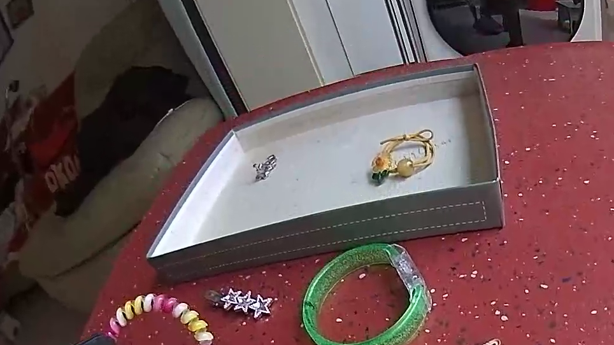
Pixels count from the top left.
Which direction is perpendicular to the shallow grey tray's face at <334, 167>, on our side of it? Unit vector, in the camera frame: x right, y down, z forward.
(-0.42, -0.79, -0.45)
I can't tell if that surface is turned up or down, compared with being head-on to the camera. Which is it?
Up.
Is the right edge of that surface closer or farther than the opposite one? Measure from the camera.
Closer.
